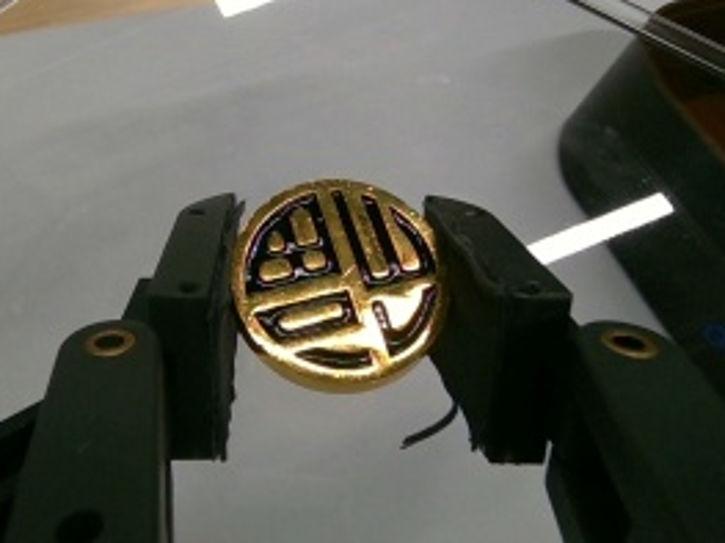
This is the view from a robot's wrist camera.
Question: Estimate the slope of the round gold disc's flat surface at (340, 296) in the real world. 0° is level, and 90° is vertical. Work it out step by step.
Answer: Normal (right, down, forward): [0.10, -0.48, -0.87]
Up: [0.23, -0.42, -0.88]
Result: 8°

